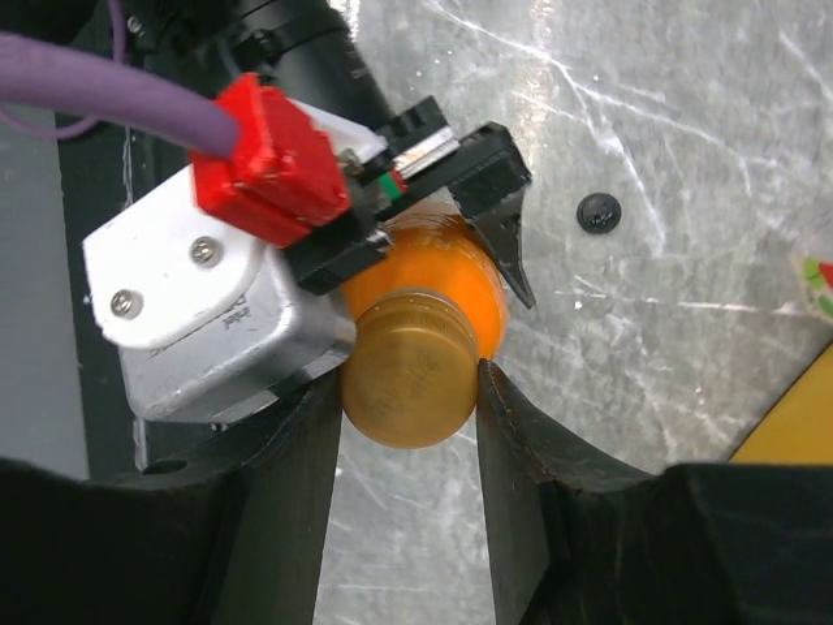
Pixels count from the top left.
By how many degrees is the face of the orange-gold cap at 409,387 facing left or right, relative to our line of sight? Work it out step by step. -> Normal (right, down, forward): [-0.01, 0.33, -0.94]
Result: 1 deg left
